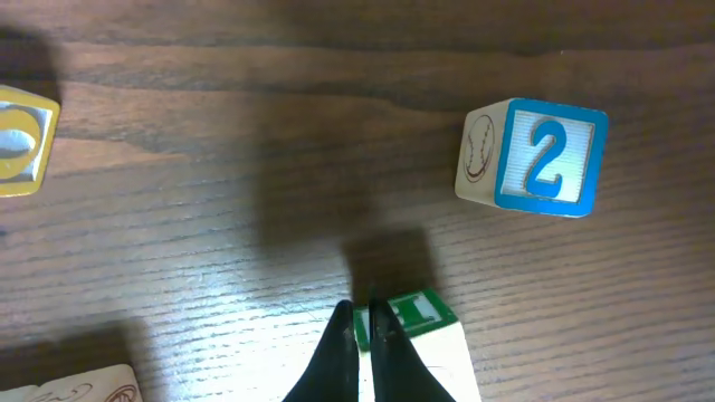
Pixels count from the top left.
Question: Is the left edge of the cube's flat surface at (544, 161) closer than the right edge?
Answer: Yes

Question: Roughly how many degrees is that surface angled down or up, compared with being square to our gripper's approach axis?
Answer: 20° up

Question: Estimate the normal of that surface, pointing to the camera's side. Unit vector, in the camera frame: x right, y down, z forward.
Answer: [0.09, 0.09, -0.99]

